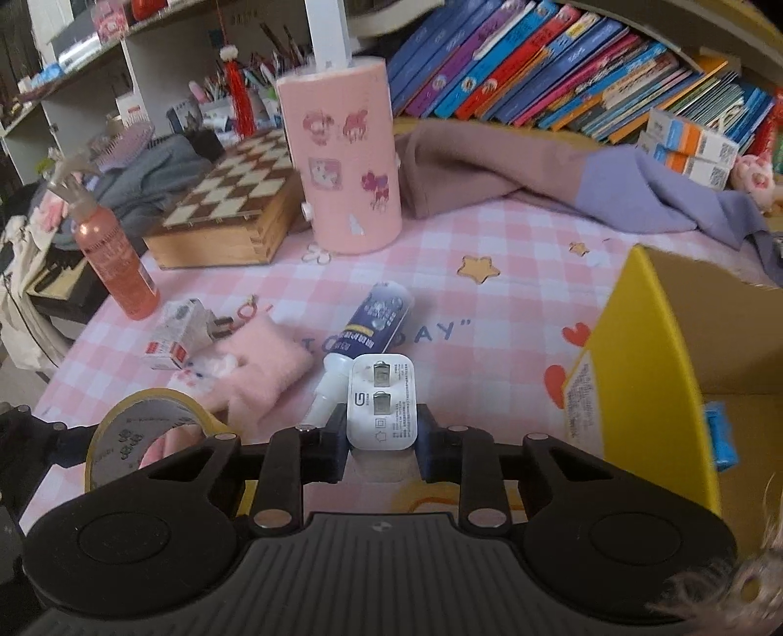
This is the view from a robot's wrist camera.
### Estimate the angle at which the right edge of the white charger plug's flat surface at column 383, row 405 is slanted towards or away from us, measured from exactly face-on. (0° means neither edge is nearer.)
Away from us by 1°

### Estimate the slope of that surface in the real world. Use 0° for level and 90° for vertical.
6°

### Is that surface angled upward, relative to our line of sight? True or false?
True

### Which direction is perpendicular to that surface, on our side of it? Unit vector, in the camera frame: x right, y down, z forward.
[0.03, -0.63, -0.78]

